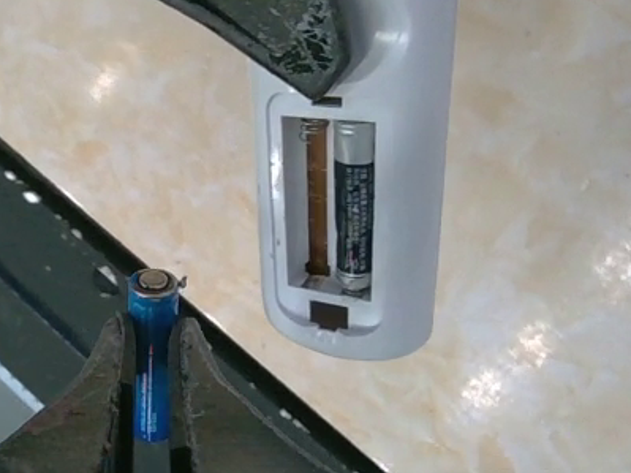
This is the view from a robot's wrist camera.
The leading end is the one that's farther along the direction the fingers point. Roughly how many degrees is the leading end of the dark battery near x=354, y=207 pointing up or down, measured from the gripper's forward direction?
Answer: 69 degrees up.
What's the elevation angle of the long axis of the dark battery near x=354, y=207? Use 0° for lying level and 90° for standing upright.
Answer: 13 degrees.
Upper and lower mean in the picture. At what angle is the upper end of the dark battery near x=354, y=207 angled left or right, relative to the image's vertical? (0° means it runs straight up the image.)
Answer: 0 degrees.
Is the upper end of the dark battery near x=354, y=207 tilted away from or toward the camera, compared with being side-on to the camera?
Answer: Toward.
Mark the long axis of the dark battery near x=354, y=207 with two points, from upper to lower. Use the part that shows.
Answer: x=354, y=121 and x=354, y=293
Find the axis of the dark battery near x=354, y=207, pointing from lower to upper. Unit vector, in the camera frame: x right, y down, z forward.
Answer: (-0.03, -0.87, -0.50)
